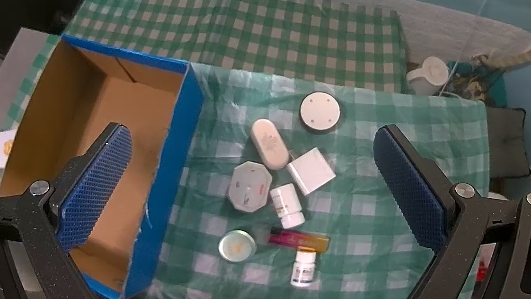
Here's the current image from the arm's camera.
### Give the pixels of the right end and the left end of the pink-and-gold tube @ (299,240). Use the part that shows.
(328,245) and (270,234)

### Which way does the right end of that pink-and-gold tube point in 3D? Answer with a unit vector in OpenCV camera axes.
[0.97, 0.25, -0.02]

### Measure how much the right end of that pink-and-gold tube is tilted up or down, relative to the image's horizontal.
10° down.

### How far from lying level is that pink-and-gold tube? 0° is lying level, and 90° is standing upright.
1°.

